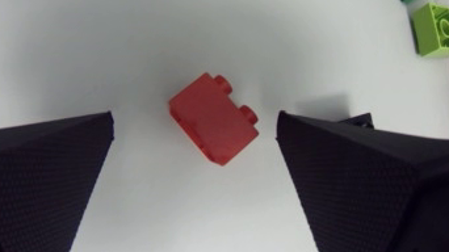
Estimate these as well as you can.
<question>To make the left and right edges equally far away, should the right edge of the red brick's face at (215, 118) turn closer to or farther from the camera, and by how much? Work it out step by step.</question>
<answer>Normal (right, down, forward): x=0.15, y=-0.08, z=-0.99
Result: Turn it 7 degrees closer to the camera</answer>
